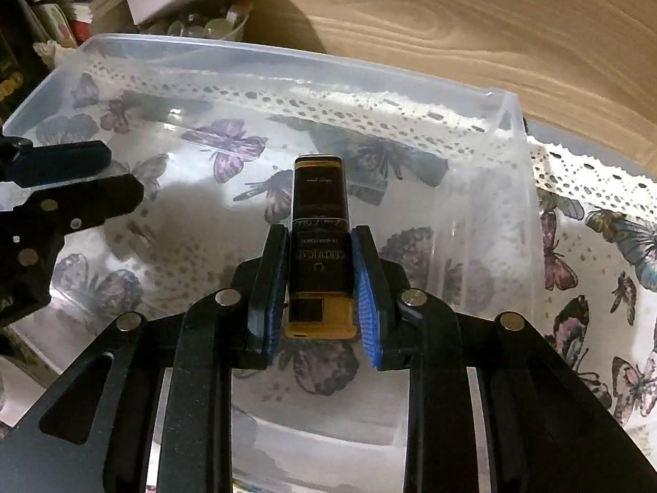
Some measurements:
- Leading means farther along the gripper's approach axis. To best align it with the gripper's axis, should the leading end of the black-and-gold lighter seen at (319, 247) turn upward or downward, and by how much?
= turn it 33° down
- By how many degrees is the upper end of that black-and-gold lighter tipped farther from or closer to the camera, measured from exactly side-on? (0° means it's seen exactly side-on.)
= 28° farther
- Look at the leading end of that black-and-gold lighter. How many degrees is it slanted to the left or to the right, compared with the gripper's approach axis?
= 0°
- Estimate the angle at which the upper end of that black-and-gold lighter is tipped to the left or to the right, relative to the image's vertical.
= 1° left
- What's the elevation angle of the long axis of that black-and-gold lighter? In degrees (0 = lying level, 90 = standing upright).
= 3°
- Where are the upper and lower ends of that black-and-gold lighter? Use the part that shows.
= (318, 155) and (321, 339)
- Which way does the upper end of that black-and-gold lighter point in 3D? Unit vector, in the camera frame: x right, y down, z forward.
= x=-0.03, y=-0.90, z=0.44
